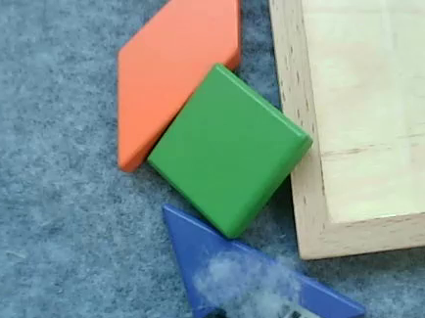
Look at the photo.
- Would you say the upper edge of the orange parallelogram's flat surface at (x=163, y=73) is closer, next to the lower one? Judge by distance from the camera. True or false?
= False.
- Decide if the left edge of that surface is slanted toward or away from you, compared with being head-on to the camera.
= Away.
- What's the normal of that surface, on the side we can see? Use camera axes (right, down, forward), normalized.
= (-0.25, -0.23, -0.94)
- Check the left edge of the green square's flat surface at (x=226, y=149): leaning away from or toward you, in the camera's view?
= Away.
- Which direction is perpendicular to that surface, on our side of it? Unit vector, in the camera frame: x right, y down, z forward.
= (-0.45, -0.23, -0.86)
